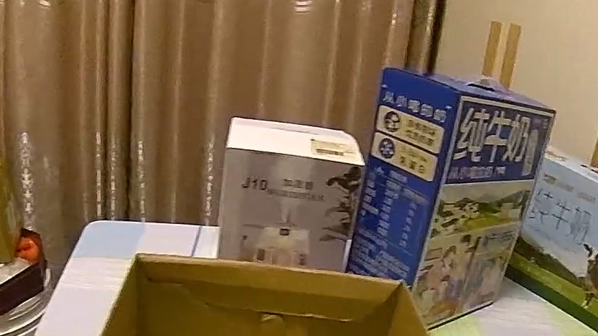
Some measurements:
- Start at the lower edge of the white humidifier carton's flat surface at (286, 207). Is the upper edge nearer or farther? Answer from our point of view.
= nearer
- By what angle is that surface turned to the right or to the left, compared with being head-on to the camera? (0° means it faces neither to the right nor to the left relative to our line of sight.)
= 3° to the right
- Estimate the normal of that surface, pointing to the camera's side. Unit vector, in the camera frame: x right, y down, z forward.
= x=0.06, y=0.30, z=-0.95
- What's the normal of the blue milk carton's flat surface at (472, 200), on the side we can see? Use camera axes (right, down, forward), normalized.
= x=0.63, y=0.31, z=-0.71
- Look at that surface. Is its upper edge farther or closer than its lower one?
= closer
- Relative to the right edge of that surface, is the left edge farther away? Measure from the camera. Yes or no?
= no
